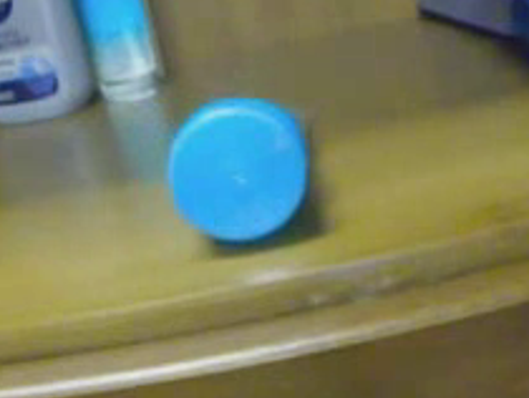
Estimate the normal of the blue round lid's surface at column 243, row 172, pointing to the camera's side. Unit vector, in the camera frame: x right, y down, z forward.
(-0.04, 0.17, -0.98)
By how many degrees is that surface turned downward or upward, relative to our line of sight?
8° down.
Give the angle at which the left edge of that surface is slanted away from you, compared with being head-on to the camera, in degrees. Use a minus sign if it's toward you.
4
